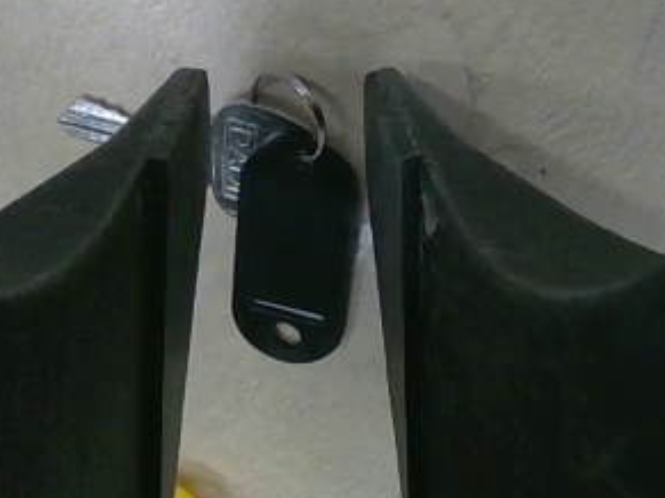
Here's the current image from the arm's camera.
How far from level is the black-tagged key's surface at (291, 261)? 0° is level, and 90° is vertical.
4 degrees
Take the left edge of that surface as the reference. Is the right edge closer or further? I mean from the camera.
closer
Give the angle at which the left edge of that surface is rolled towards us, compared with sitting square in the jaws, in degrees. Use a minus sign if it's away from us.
-14
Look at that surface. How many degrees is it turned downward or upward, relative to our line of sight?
down by 32 degrees
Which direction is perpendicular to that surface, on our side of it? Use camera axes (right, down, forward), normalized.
x=-0.20, y=0.50, z=-0.84
